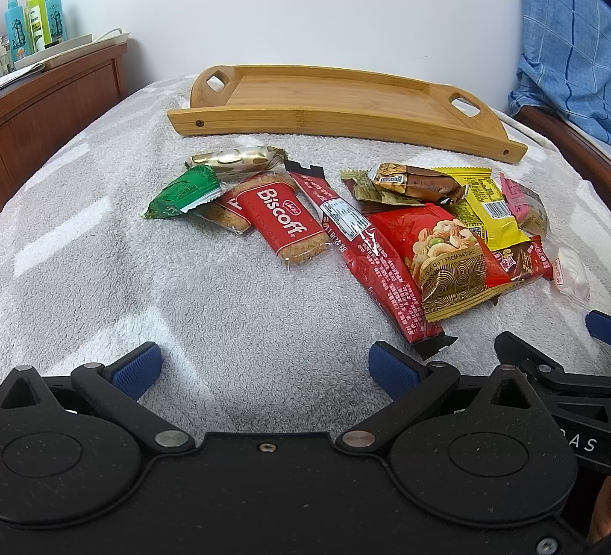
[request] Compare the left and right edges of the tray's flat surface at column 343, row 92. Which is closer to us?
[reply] the left edge
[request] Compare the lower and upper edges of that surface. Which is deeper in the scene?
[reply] the upper edge
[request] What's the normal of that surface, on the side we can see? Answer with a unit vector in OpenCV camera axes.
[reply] [0.08, -0.68, -0.72]
